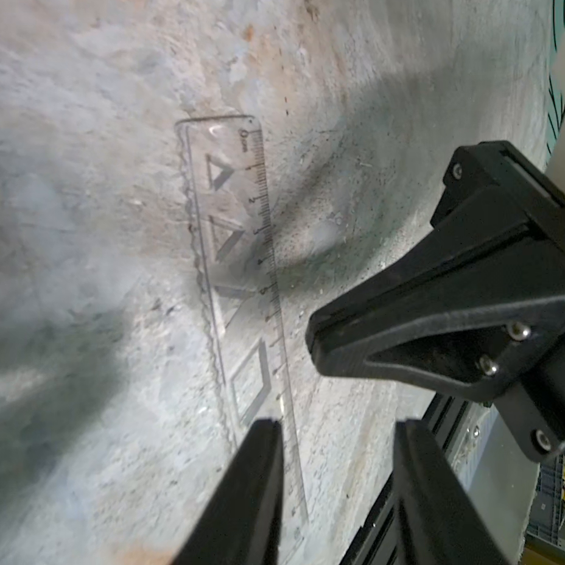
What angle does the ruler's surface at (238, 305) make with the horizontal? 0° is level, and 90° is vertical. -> 1°
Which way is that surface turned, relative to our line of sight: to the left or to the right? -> Right
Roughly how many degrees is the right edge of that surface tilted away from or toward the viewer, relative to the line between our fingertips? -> 55° away
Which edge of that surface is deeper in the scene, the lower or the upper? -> Lower
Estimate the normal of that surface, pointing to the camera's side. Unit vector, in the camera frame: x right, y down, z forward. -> [0.73, 0.19, -0.65]
